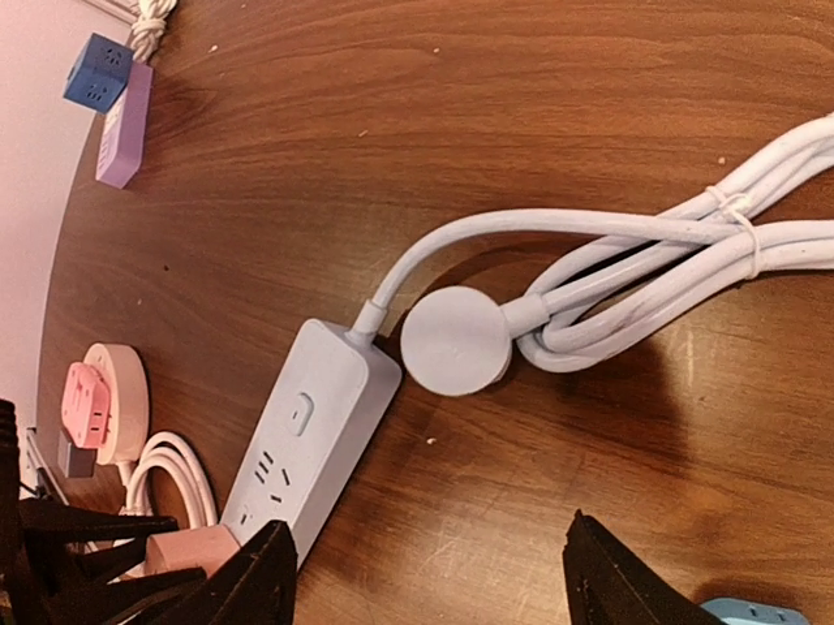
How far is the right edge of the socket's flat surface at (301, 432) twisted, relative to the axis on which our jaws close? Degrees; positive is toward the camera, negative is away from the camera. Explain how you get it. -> Normal (right, down, forward): (-0.51, -0.13, -0.85)
Line between the fingertips: (1.00, -0.02, -0.03)
Result: 29
